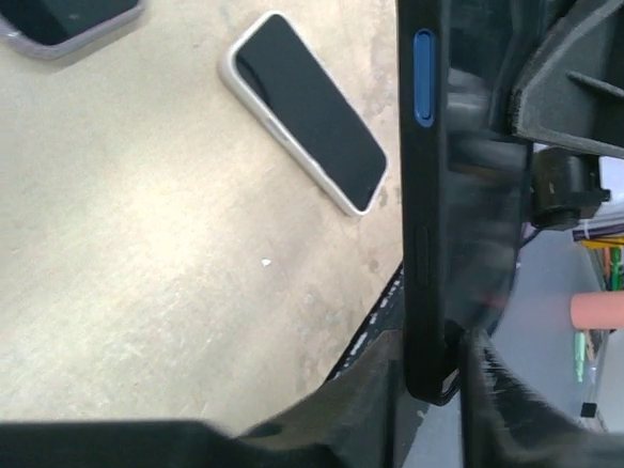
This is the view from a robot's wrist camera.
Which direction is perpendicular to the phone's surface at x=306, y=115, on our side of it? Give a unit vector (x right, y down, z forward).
[0.66, -0.11, -0.74]
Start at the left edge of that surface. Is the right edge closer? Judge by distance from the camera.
No
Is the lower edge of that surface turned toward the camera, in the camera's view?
Yes
